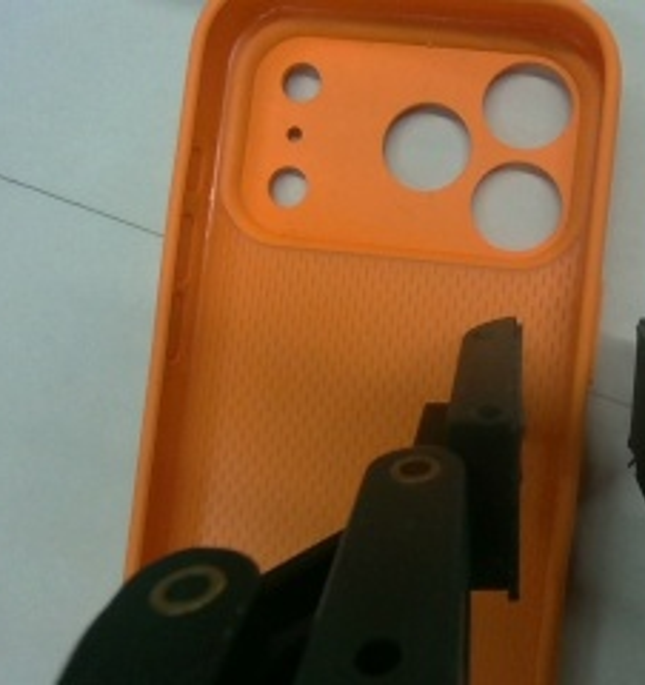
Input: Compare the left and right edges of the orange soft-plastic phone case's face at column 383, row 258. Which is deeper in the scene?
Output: Left.
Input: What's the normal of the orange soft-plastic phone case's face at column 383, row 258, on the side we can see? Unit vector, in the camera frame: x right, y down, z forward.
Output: (-0.33, -0.03, -0.94)
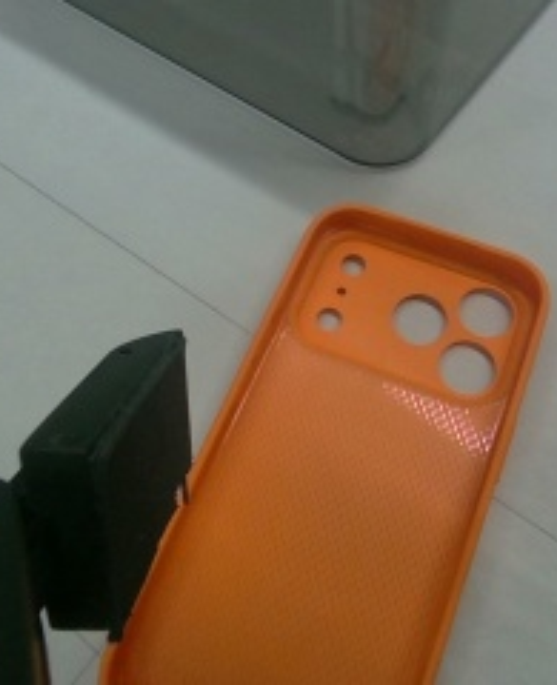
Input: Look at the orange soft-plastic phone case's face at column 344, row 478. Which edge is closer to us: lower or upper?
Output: Lower.
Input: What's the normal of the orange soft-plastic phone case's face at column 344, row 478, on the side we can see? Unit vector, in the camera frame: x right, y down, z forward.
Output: (-0.11, -0.38, -0.92)
